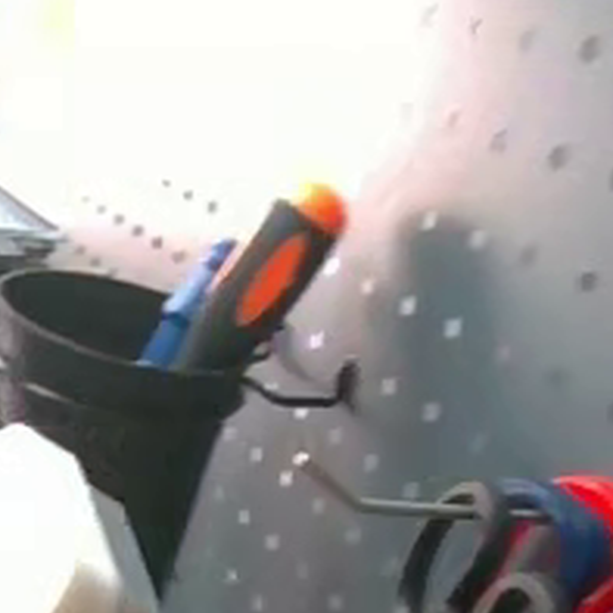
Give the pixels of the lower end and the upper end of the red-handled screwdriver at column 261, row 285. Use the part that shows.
column 192, row 377 and column 332, row 189

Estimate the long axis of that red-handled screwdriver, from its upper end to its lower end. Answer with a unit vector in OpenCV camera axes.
(-0.63, 0.78, 0.03)

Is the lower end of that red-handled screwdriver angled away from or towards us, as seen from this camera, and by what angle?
away by 2 deg

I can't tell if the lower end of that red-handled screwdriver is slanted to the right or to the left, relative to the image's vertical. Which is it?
left

